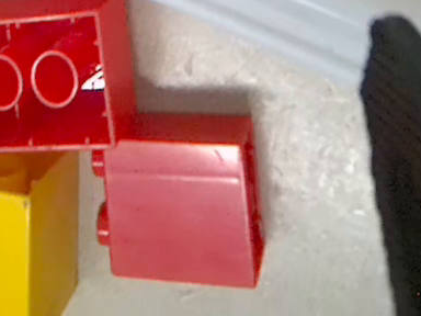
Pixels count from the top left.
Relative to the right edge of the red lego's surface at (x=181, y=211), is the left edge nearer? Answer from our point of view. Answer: no
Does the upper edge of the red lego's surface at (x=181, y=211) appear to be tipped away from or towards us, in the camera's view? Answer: towards
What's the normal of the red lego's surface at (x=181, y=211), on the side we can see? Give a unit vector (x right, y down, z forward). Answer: x=-0.23, y=0.45, z=-0.87
